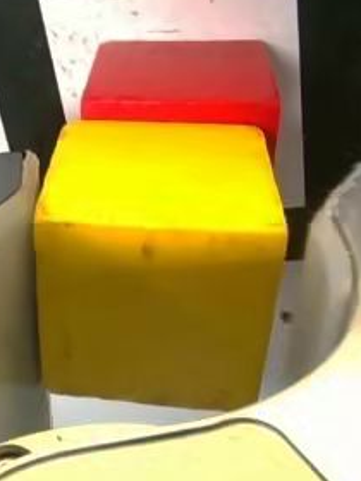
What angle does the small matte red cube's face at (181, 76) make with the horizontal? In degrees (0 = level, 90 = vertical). 89 degrees
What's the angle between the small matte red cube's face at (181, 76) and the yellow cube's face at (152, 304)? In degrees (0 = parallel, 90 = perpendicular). 87 degrees
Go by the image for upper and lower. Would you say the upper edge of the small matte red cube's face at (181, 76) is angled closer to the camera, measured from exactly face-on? No
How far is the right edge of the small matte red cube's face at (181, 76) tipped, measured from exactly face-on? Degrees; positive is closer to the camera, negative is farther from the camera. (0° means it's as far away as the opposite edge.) -2
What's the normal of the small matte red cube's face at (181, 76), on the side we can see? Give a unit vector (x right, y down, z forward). x=0.04, y=-0.82, z=-0.57
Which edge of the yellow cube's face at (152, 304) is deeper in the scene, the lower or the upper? Lower
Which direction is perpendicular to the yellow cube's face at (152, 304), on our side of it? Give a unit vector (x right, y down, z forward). x=0.02, y=0.53, z=-0.85
